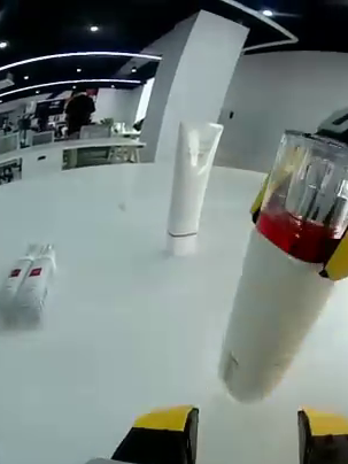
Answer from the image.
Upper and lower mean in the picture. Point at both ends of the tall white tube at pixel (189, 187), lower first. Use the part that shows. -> (180, 254) and (202, 121)
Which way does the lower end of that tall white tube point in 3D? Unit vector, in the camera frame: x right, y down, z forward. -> (-0.08, 0.91, 0.41)
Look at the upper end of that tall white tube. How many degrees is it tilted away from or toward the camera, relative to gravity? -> 0°
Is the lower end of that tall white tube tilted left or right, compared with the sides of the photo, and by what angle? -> Left by 9°
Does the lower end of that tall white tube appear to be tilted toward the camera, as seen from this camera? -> No
